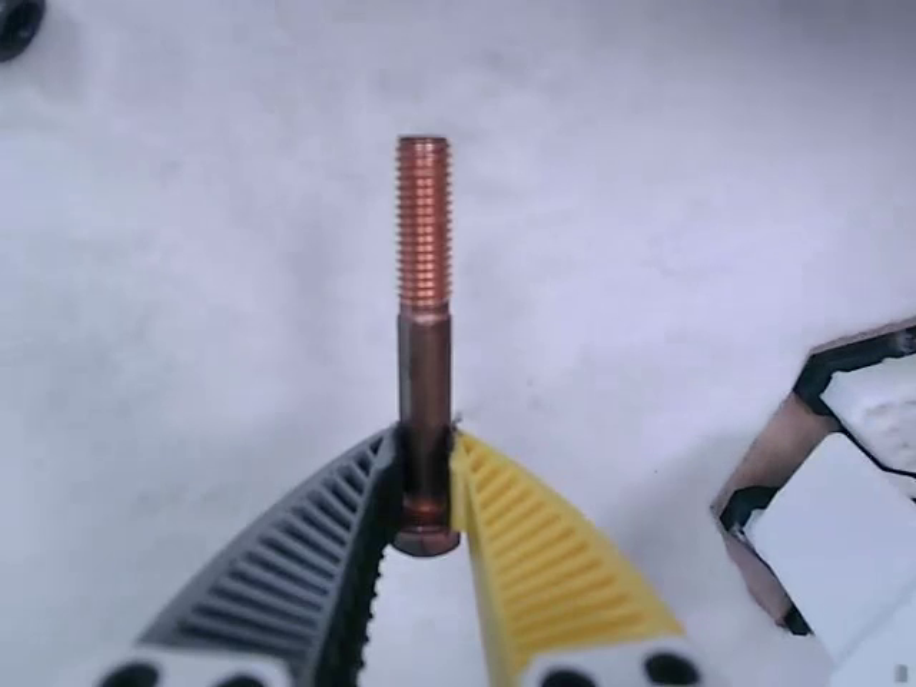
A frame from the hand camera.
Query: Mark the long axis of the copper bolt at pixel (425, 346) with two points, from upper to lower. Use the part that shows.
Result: (424, 136) and (426, 557)
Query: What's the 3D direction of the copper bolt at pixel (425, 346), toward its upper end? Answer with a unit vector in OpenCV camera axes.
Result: [0.01, -0.96, -0.28]
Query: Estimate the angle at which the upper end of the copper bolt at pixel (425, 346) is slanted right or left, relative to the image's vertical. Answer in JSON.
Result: {"direction": "none", "degrees": 0}
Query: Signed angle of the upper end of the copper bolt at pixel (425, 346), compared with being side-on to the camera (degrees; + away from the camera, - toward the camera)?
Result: -19
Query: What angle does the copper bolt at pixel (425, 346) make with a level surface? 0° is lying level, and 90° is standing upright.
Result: 7°.
